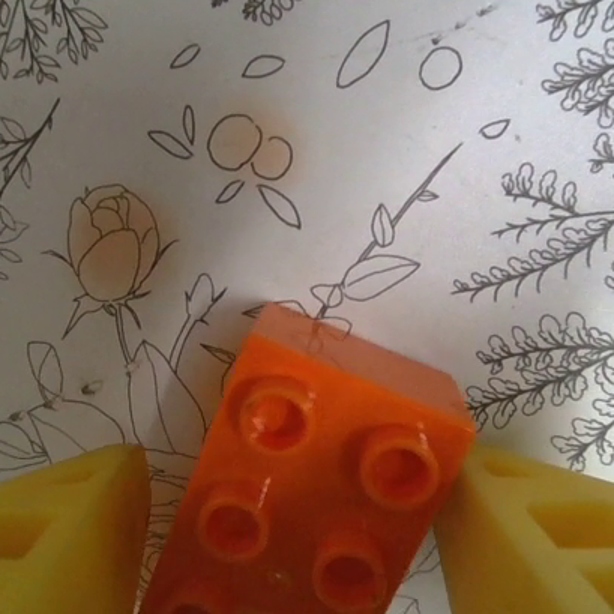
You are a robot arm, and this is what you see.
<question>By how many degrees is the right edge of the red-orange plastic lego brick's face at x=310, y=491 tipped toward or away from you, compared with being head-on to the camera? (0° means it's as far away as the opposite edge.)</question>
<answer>5° toward</answer>
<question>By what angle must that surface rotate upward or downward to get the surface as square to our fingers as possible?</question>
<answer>turn it 18° down</answer>
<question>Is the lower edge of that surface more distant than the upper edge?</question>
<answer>yes</answer>
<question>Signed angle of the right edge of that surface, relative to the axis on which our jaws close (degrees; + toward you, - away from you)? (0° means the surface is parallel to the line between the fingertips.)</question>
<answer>7</answer>
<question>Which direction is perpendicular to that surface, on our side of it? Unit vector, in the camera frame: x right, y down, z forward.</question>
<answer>(-0.08, 0.23, -0.97)</answer>
